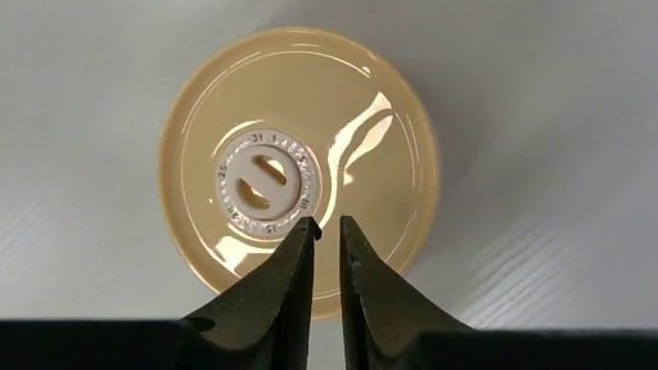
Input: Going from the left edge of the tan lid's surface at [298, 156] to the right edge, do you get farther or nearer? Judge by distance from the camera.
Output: Nearer.
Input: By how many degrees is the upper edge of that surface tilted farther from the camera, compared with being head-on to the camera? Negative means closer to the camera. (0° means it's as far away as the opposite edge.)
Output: -1
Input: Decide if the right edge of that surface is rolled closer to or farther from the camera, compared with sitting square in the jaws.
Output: Closer.
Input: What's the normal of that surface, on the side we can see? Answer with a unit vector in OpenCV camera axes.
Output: (-0.24, 0.07, -0.97)
